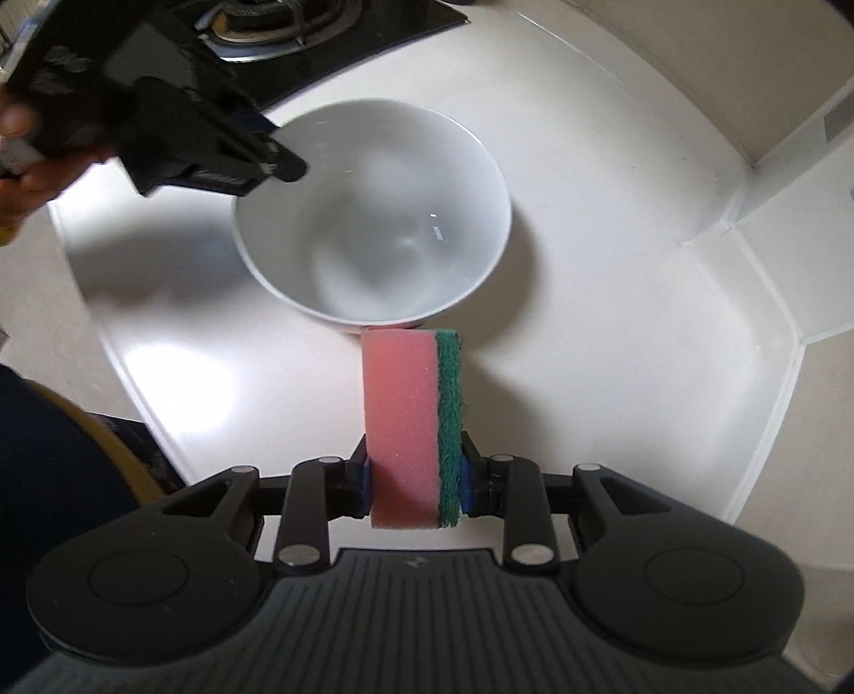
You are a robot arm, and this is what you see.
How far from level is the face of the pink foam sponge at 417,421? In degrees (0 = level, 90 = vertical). 11°
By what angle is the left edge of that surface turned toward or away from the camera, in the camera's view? 1° toward
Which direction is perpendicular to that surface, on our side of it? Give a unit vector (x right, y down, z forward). x=0.04, y=-0.04, z=-1.00
